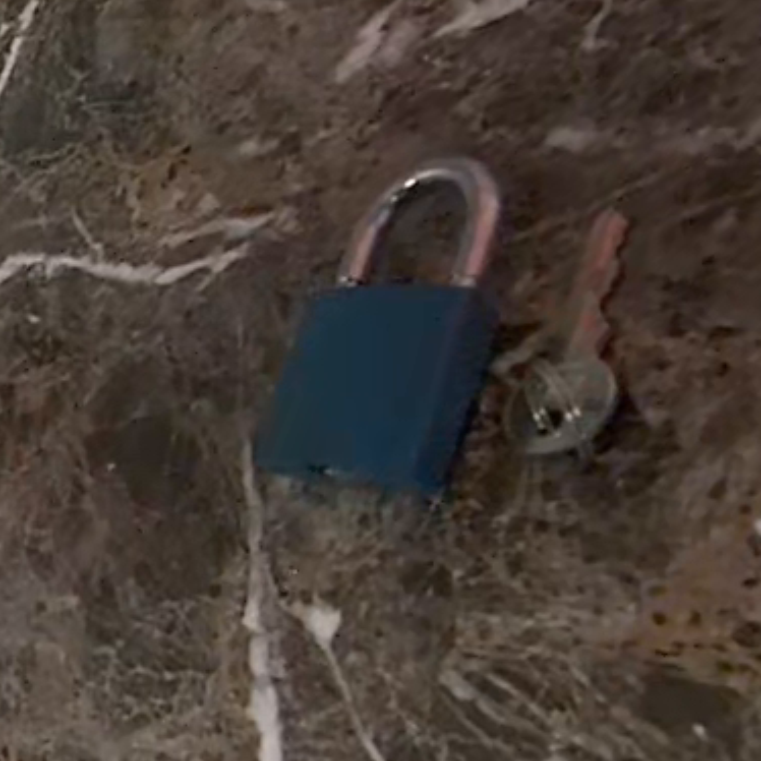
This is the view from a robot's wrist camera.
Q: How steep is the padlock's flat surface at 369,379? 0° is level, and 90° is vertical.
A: 3 degrees.
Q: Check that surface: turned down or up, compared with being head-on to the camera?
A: Up.
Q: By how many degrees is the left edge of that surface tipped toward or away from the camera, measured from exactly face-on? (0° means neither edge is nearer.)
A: Away from the camera by 41 degrees.
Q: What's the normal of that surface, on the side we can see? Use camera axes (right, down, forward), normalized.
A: (-0.61, -0.35, -0.71)
